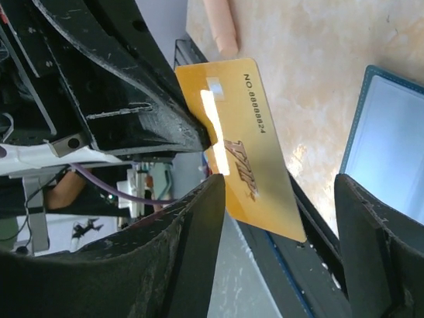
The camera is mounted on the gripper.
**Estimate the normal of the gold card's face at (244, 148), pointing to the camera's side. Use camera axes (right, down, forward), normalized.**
x=-0.73, y=0.46, z=-0.51

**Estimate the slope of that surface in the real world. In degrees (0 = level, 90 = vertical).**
28 degrees

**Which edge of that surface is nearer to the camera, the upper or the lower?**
Upper

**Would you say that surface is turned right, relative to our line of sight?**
No

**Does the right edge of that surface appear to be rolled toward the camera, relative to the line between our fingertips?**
Yes

